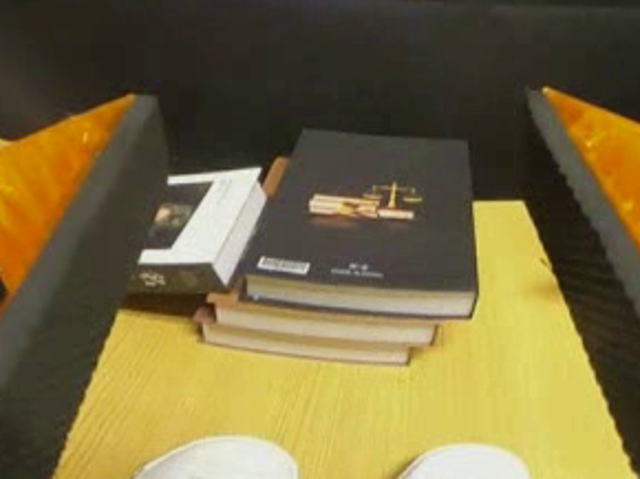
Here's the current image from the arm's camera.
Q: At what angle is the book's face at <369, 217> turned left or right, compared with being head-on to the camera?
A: Right by 7°.
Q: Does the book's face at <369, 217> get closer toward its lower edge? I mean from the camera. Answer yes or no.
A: Yes.
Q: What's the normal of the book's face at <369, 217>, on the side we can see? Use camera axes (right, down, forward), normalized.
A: (0.05, -0.78, -0.63)
